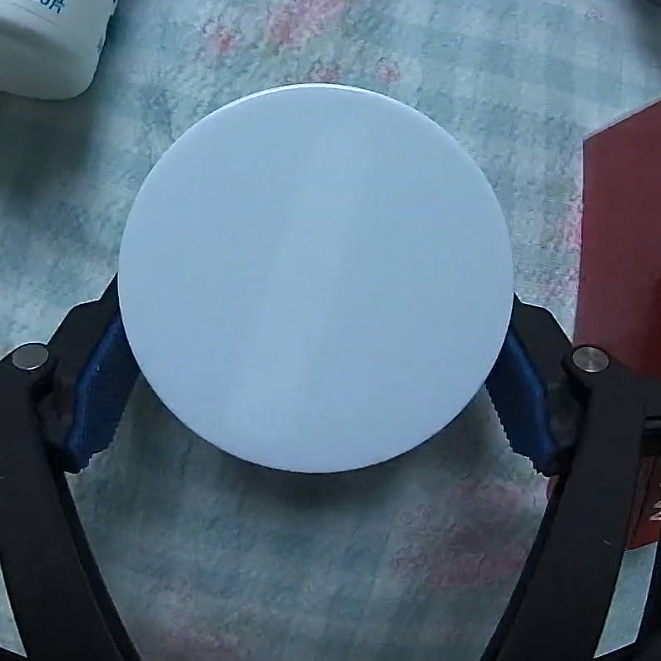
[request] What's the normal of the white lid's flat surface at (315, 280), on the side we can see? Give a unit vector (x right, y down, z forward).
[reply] x=0.06, y=0.12, z=-0.99
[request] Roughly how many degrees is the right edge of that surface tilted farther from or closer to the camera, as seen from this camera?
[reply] Farther by 2 degrees
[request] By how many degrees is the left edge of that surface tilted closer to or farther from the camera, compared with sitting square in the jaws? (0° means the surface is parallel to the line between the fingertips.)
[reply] 0 degrees
